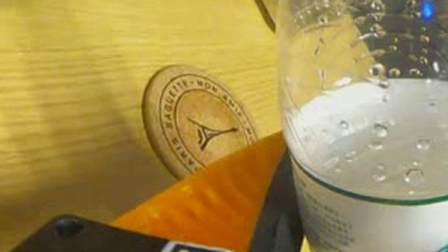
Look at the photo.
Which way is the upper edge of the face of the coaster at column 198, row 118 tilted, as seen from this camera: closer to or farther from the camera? farther
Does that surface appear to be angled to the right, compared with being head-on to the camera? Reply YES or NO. YES
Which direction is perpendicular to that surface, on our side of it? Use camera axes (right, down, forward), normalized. [0.66, -0.40, -0.63]
